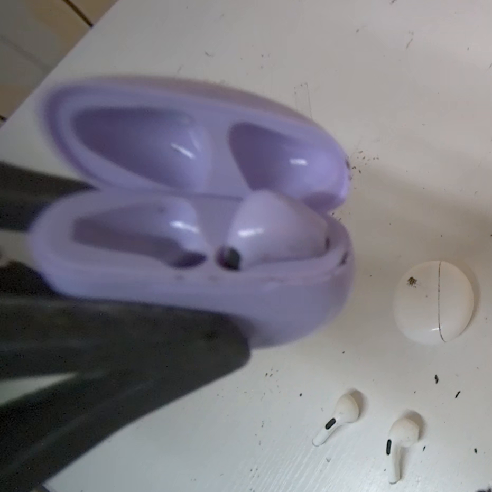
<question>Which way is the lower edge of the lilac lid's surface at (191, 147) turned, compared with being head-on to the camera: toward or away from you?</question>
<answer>Away</answer>
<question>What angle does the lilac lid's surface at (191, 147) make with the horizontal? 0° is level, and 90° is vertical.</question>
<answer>62°</answer>
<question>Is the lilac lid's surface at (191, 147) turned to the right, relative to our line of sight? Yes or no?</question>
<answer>No</answer>
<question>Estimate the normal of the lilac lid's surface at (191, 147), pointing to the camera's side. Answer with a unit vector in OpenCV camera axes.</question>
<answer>x=-0.26, y=0.51, z=-0.82</answer>
